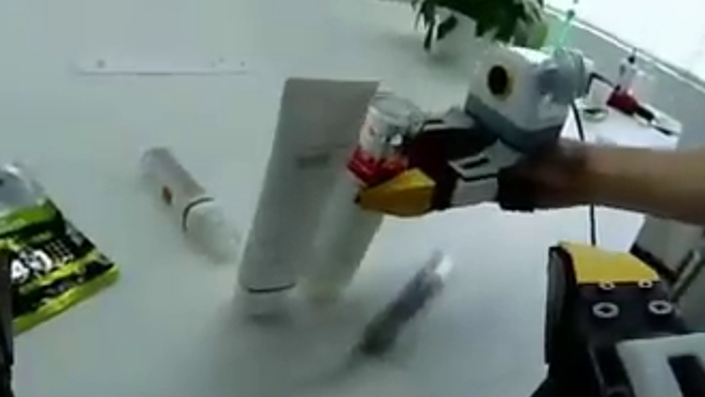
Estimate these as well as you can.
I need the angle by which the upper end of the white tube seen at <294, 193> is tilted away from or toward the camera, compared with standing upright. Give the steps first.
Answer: Ends: upper <334, 69>; lower <252, 315>
Axis, lower to upper (right, down, forward): x=0.31, y=-0.78, z=-0.54
Up: x=0.32, y=-0.77, z=-0.55
Result: 1 degree away
